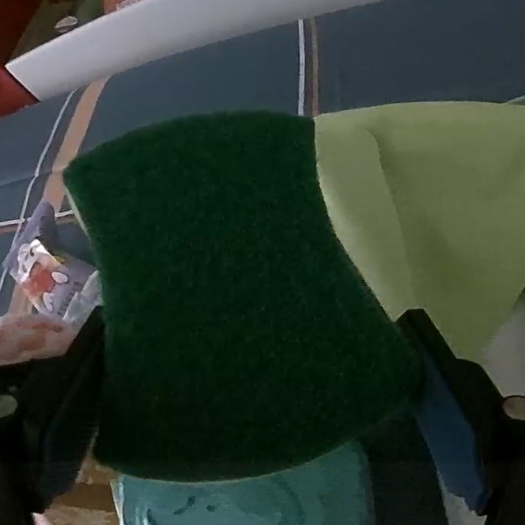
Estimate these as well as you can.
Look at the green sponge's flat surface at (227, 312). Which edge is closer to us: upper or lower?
lower
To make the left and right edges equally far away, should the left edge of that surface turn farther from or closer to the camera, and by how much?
turn it 4 degrees closer to the camera
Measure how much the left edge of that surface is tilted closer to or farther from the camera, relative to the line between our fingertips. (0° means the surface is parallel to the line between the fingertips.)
1 degree farther
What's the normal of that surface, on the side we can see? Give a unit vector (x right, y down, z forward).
(0.00, -0.40, -0.92)
